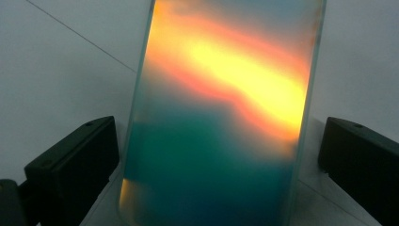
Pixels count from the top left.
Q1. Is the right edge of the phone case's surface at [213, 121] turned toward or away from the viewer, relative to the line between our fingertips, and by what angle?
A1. 3 degrees toward the viewer.

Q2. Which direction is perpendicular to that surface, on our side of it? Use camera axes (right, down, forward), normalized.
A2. x=-0.04, y=-0.03, z=-1.00

